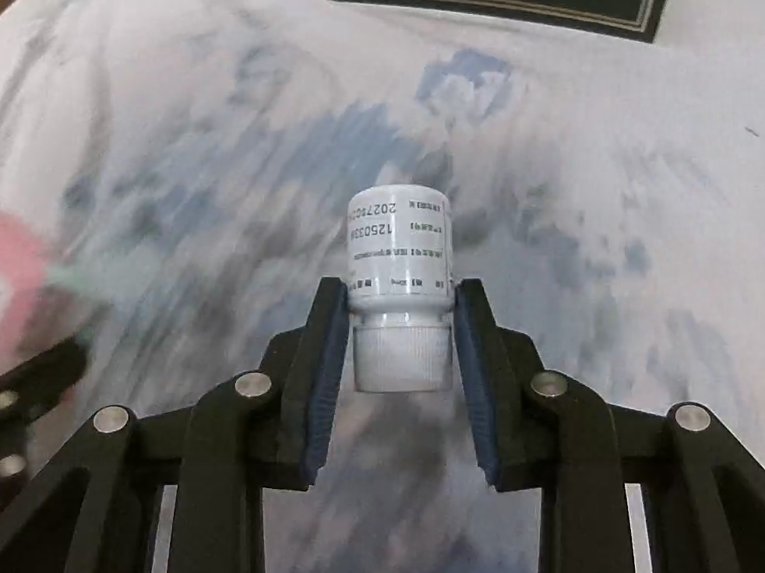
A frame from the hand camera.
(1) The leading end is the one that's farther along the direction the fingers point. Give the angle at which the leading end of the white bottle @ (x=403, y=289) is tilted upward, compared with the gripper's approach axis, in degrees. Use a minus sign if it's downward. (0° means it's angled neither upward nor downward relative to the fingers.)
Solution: 67
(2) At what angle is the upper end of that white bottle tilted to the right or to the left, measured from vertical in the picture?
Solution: 1 degree left
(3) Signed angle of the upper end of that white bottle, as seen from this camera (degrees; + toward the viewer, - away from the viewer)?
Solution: 7
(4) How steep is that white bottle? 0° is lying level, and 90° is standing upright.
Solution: 26 degrees
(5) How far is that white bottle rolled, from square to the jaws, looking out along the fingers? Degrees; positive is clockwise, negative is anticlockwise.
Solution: -1
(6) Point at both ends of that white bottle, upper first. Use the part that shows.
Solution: (x=401, y=184) and (x=405, y=393)
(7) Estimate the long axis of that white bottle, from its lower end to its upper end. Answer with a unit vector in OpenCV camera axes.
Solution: x=-0.02, y=-0.99, z=-0.11
